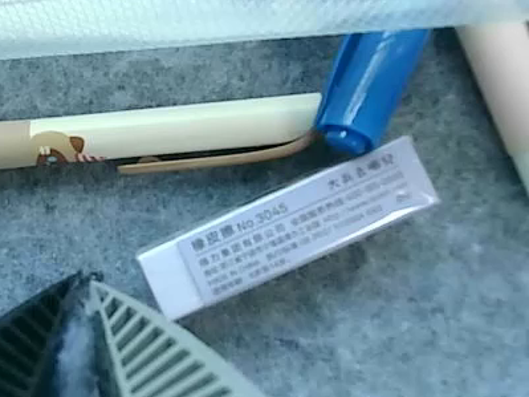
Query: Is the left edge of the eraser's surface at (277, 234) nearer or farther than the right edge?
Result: Nearer.
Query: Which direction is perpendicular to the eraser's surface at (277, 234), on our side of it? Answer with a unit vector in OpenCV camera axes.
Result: [0.29, -0.06, -0.95]
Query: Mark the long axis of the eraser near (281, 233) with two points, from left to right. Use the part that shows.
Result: (152, 294) and (425, 165)
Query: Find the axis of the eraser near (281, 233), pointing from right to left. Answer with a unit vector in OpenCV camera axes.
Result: [-0.86, 0.42, -0.28]
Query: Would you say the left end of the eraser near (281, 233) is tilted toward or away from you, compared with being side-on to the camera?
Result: Toward me.
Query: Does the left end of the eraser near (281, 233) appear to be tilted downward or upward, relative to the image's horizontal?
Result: Downward.
